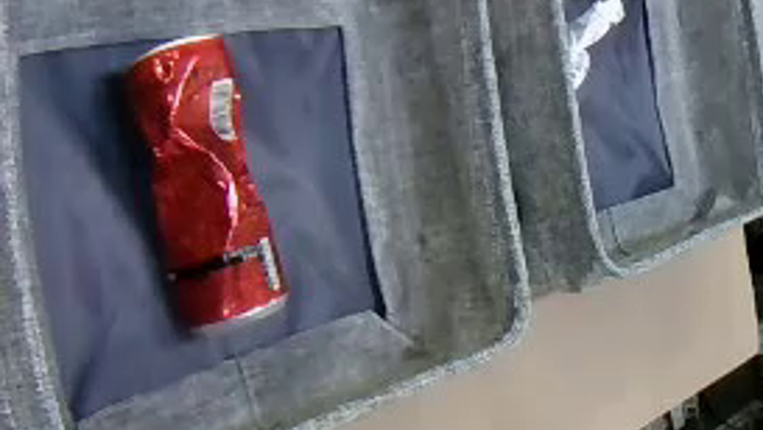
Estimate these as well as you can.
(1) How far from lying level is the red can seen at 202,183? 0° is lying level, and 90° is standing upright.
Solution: 1°
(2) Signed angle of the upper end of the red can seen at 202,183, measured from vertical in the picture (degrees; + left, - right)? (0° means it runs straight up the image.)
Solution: 12
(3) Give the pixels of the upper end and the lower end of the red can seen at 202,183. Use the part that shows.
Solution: 177,41 and 236,323
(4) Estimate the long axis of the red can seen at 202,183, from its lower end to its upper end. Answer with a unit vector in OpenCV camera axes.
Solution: x=-0.23, y=-0.97, z=-0.07
